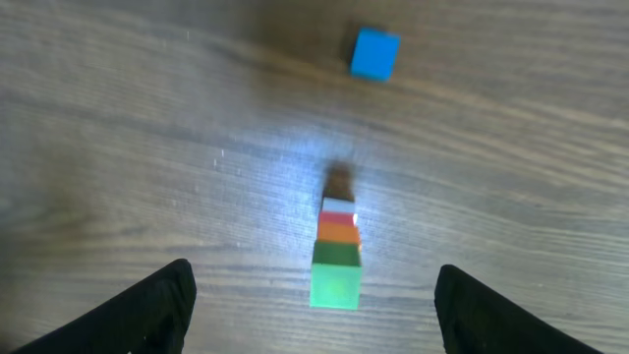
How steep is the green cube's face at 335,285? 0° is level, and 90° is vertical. 2 degrees
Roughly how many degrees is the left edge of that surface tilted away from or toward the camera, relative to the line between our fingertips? away from the camera by 2 degrees
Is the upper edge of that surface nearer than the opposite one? yes
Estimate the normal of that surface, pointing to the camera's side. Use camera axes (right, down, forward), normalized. x=-0.05, y=0.23, z=-0.97
